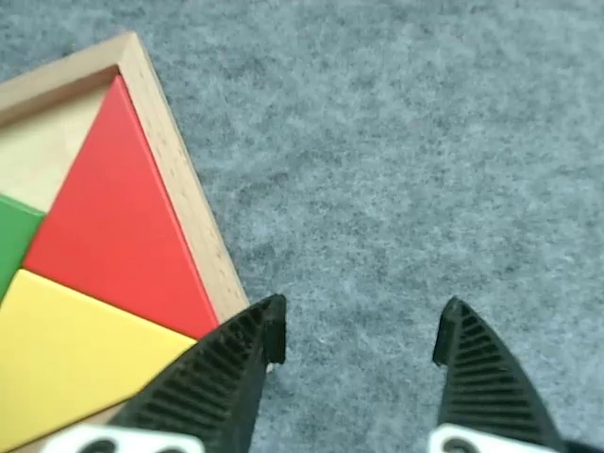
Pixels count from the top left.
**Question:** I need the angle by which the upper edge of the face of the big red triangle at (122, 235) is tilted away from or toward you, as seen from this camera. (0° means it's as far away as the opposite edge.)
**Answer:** 9 degrees away

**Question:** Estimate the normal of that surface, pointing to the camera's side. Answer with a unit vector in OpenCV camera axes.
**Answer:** [-0.02, -0.16, -0.99]

